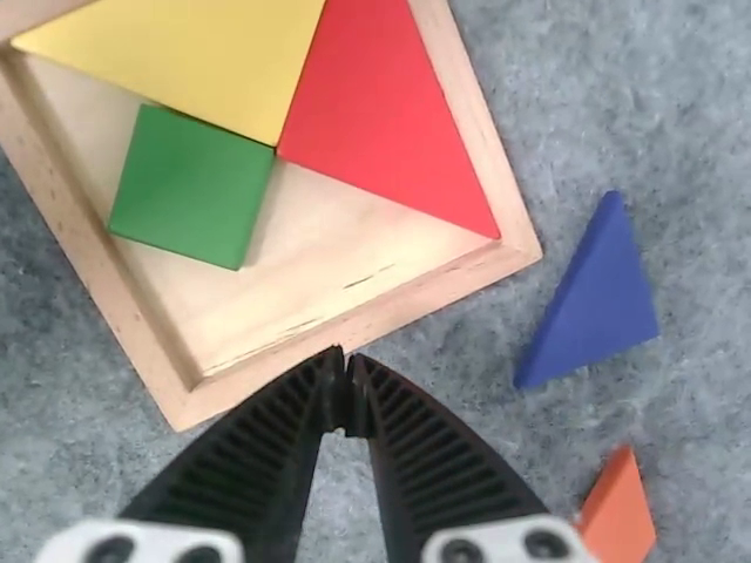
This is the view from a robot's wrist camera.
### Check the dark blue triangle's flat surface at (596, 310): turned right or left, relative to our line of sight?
Right

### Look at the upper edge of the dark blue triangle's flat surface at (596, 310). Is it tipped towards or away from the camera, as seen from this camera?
Towards

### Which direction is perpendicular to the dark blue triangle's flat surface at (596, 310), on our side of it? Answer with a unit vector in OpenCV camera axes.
(0.07, 0.15, -0.99)

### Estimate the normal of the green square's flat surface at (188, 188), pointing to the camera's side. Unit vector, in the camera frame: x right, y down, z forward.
(0.12, 0.16, -0.98)

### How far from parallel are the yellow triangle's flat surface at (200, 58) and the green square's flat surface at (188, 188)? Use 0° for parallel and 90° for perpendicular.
1°

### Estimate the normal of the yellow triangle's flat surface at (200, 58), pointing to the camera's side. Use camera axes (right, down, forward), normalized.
(0.11, 0.15, -0.98)

